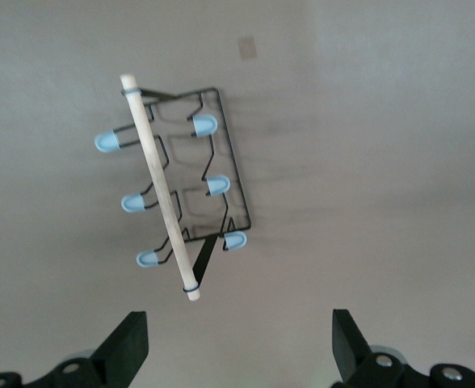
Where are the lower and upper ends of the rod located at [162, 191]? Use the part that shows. [196, 300] and [126, 74]
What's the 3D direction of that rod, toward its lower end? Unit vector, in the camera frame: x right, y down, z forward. (0.24, 0.95, 0.20)
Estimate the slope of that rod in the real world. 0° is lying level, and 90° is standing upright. 3°
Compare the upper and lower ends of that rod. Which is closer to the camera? Upper
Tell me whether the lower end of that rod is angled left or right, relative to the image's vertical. Right
